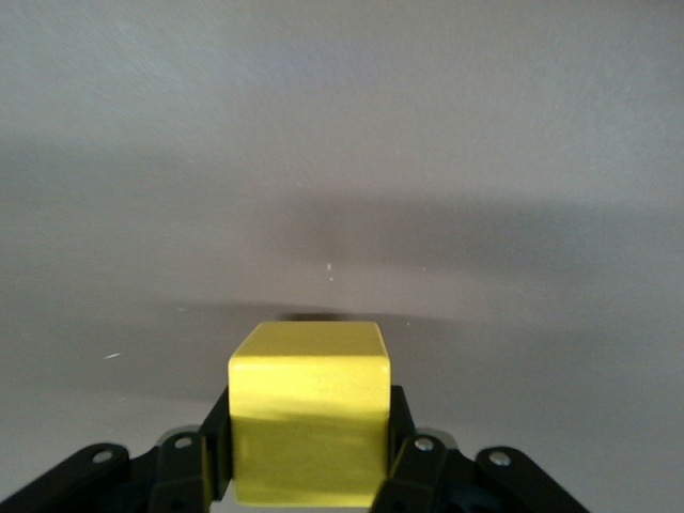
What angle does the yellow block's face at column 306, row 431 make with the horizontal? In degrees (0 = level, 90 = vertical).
11 deg
